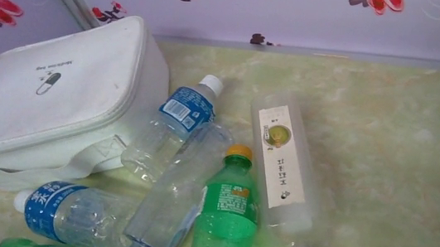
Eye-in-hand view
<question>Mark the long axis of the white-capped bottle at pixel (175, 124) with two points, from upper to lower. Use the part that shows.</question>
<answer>(216, 76) and (133, 173)</answer>
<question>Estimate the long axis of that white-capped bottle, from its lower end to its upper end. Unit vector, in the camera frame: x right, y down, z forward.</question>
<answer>x=0.56, y=-0.72, z=0.42</answer>
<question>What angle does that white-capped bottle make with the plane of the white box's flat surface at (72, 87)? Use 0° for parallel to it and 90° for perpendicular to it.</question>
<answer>0 degrees</answer>
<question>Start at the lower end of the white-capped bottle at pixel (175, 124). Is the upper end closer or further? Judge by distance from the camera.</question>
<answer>further</answer>
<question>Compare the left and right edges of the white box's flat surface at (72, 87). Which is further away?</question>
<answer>the left edge</answer>
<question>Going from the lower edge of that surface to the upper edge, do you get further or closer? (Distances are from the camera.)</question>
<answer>further</answer>
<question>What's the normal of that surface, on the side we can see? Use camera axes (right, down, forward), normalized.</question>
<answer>x=-0.30, y=-0.65, z=-0.69</answer>
